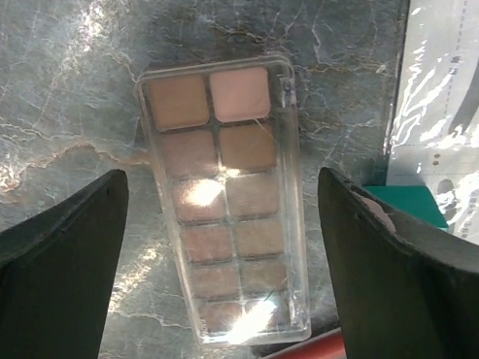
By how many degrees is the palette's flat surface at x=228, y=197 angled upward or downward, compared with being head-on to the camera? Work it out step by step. Normal (right, down, forward): (-0.01, 0.53, -0.85)
Result: 35 degrees downward.
